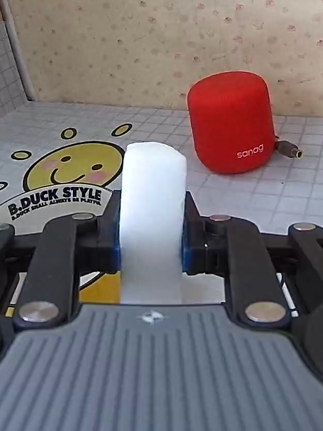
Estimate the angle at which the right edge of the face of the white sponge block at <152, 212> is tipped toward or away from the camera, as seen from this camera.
0°
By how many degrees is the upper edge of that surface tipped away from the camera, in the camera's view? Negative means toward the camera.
-5
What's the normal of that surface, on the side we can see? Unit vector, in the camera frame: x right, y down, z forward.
x=0.03, y=0.09, z=-1.00
